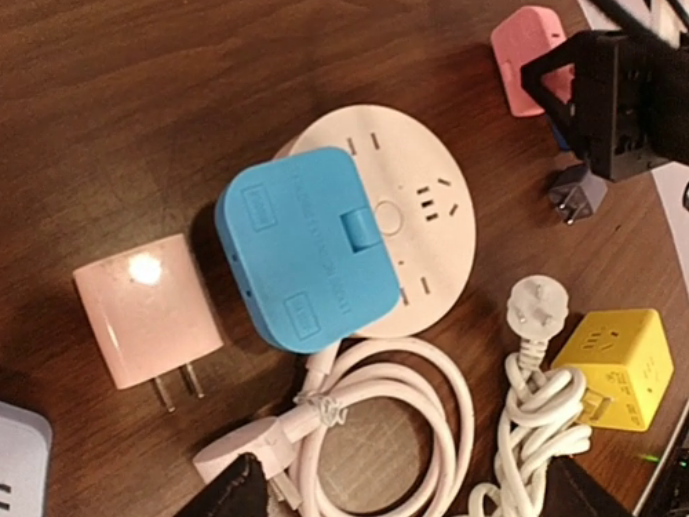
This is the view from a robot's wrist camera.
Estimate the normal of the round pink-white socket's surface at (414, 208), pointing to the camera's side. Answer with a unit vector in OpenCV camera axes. [0.48, -0.11, -0.87]
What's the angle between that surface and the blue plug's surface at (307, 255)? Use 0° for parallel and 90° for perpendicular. 1°.
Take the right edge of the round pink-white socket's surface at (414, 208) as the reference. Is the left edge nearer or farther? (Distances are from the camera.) Nearer.
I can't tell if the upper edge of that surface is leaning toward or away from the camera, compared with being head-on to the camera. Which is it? Away.
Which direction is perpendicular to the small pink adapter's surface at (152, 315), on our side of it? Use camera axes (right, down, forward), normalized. [0.49, -0.11, -0.87]
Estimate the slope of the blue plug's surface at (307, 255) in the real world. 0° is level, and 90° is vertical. 1°.
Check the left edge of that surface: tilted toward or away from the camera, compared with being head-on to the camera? Toward.
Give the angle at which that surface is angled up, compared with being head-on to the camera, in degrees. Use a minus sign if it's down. 8
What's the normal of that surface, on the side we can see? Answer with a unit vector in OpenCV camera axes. [0.48, -0.13, -0.87]
